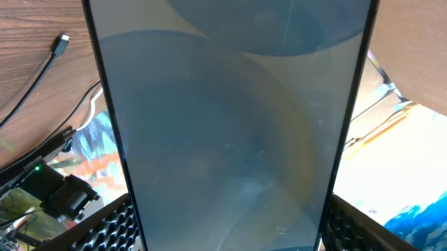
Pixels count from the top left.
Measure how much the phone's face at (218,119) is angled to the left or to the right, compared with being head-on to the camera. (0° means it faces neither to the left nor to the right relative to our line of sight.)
2° left
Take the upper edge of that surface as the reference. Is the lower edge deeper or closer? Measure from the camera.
deeper
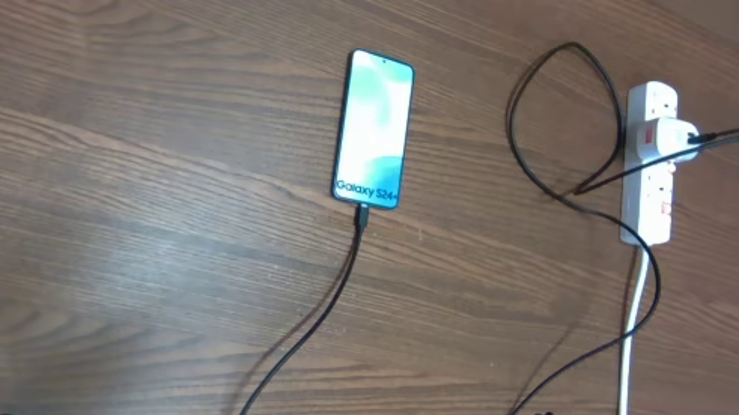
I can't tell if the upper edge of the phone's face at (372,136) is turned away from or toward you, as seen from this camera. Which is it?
away
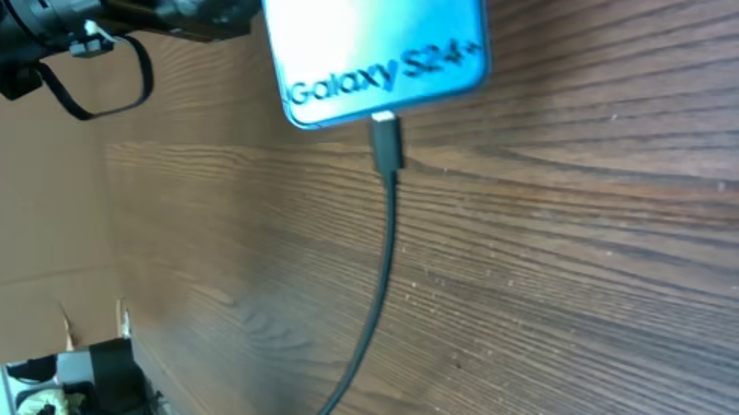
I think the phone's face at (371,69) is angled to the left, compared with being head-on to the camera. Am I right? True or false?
true
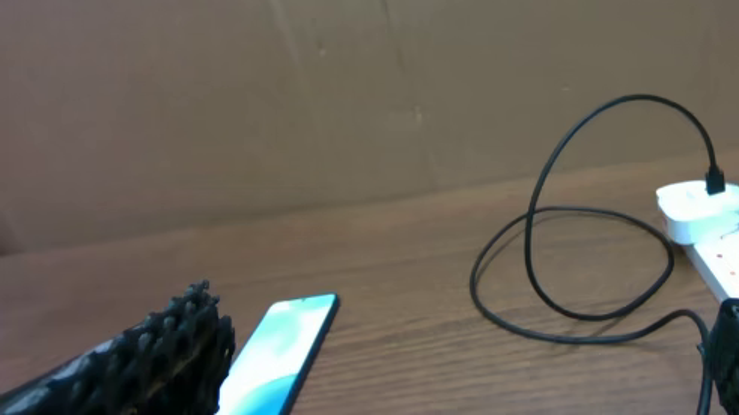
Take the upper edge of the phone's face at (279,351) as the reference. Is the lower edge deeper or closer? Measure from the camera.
closer
